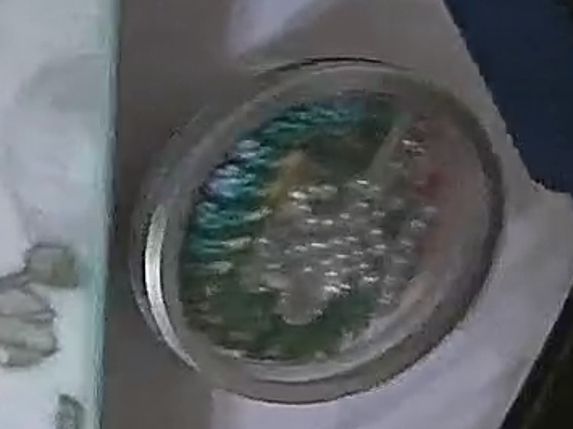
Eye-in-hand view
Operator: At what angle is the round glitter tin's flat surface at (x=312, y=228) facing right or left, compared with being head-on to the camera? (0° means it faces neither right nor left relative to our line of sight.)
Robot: 32° right
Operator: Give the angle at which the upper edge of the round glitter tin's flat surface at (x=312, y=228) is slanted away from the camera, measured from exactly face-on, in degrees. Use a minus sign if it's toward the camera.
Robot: -21
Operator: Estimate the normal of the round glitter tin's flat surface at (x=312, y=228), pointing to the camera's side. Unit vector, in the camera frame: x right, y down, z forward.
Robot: [0.48, 0.30, -0.82]
